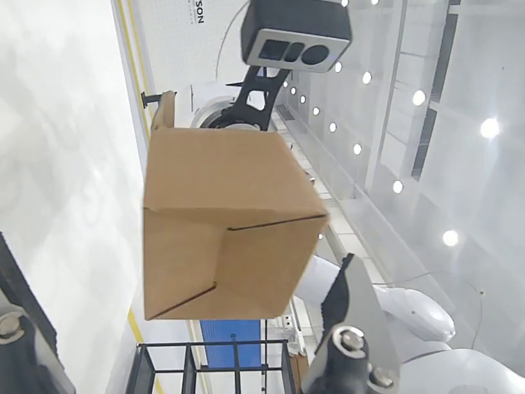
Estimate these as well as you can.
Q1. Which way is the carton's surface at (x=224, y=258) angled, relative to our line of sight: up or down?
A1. Down

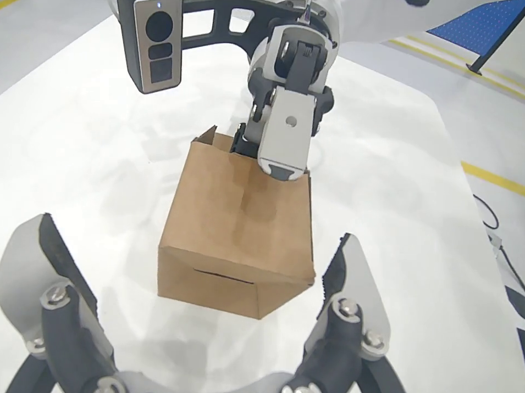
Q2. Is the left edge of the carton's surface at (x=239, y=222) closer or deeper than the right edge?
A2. Closer

